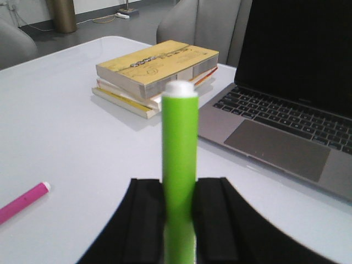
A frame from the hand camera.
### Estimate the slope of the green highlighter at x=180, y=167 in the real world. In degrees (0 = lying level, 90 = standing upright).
69°.

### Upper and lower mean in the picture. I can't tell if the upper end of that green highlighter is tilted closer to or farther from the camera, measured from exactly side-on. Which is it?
Closer.

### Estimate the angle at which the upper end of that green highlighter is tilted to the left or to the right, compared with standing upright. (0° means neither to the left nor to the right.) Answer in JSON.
{"direction": "right", "degrees": 1}

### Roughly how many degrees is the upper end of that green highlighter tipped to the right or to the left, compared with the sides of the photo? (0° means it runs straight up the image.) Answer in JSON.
{"direction": "right", "degrees": 1}

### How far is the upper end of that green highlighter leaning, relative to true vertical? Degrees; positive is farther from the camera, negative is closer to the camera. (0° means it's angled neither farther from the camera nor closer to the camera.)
21

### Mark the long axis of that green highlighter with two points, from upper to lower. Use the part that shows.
x=182, y=81 and x=178, y=263

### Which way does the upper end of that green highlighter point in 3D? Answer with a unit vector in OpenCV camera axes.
(0.02, -0.96, -0.29)

